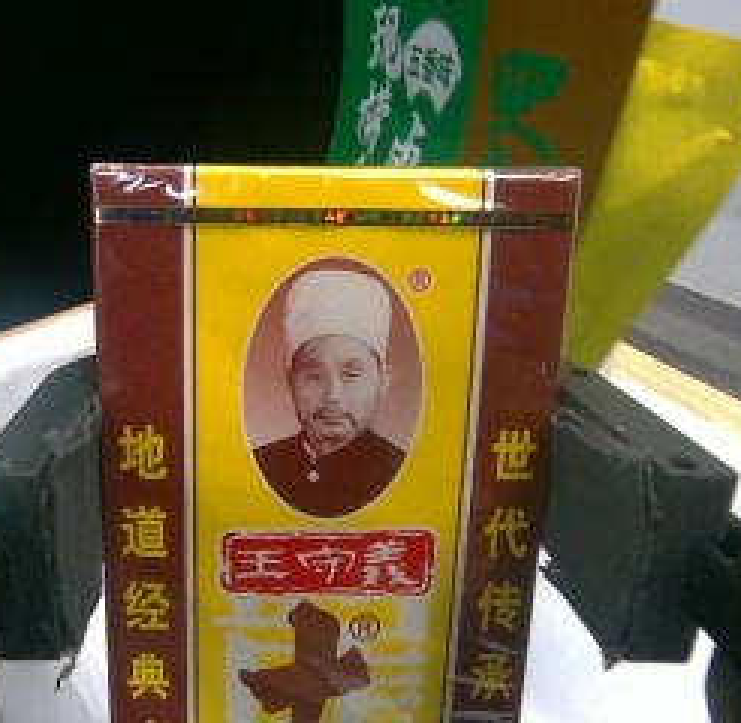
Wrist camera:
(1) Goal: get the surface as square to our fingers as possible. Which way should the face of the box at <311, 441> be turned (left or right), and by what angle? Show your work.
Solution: Normal (right, down, forward): [0.17, 0.19, -0.97]
Fingers: [-0.17, -0.31, 0.94]
Result: 0 deg.
